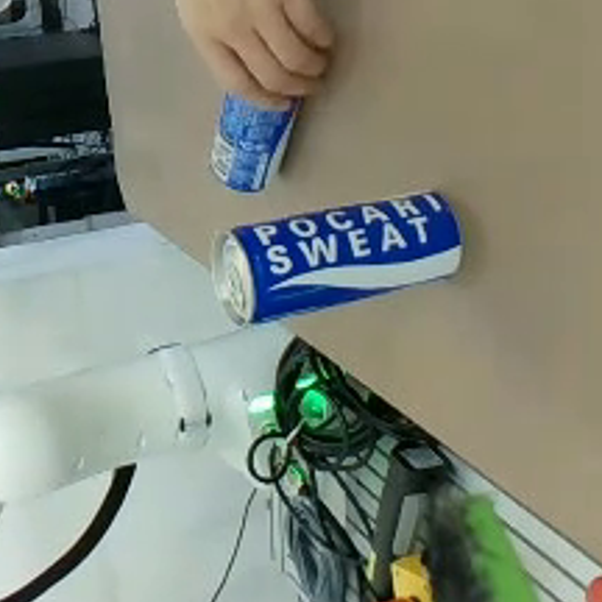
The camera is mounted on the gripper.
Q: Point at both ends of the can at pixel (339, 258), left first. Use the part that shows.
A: (216, 281) and (463, 235)
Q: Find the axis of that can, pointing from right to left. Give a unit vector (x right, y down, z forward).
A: (-0.91, 0.18, -0.37)
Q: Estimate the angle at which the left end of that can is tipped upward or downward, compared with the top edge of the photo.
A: 10° downward
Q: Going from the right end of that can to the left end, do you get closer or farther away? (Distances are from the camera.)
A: closer
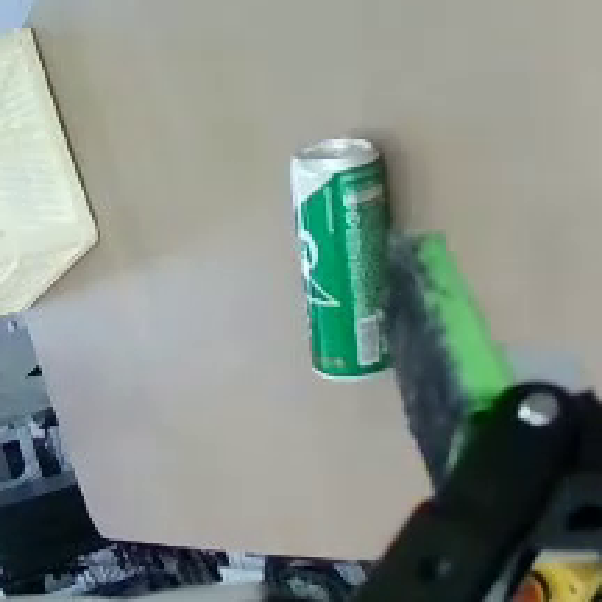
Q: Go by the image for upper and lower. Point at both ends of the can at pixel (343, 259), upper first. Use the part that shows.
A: (338, 140) and (346, 378)
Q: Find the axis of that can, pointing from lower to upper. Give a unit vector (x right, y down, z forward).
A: (-0.04, -0.93, -0.38)
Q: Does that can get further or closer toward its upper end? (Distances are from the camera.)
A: closer
